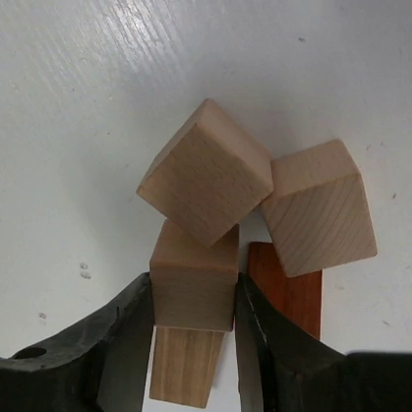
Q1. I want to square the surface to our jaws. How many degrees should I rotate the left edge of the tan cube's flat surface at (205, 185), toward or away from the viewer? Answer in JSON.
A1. {"turn": "toward", "degrees": 3}

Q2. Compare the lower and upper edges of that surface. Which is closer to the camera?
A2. The upper edge

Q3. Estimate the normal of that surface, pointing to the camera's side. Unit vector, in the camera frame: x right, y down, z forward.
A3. x=-0.08, y=0.43, z=-0.90

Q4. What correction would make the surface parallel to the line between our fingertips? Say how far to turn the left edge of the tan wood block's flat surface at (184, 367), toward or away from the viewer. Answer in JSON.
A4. {"turn": "toward", "degrees": 5}

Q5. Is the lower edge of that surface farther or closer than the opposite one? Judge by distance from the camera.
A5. Farther

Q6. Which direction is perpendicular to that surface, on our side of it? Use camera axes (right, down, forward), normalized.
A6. x=-0.10, y=0.46, z=-0.88

